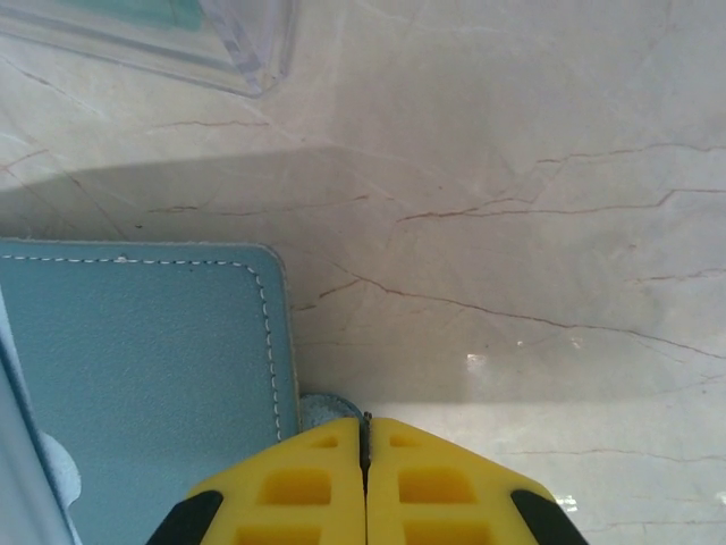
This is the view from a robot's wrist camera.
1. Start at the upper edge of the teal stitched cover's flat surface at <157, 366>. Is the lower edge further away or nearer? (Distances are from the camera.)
further away
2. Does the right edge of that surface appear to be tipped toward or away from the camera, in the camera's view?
toward
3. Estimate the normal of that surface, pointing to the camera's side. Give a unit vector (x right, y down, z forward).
[-0.13, 0.32, -0.94]
